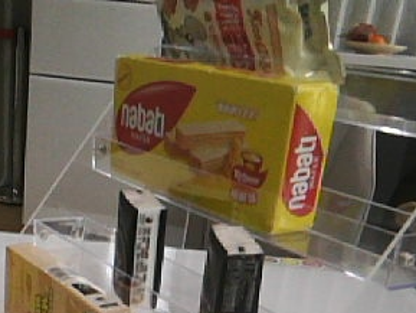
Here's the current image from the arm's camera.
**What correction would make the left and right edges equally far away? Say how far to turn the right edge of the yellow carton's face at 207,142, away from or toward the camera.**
Turn it 47° away from the camera

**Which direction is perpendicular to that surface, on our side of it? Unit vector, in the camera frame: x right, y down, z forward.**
[-0.73, 0.02, -0.68]

